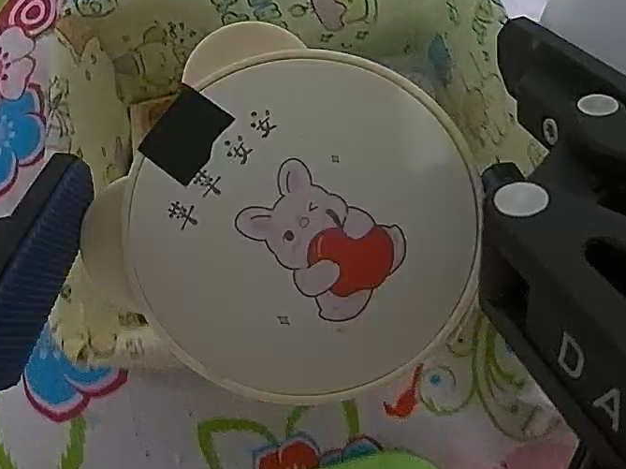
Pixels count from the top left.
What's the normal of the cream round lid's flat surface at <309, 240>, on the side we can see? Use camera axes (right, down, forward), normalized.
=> [0.05, -0.06, -1.00]
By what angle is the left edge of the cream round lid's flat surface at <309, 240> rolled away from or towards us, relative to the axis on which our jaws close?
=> Away by 1°
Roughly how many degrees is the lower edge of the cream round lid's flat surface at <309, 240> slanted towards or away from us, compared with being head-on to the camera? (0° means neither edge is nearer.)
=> Towards by 3°
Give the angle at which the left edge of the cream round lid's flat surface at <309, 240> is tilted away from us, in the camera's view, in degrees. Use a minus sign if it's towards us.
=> -3
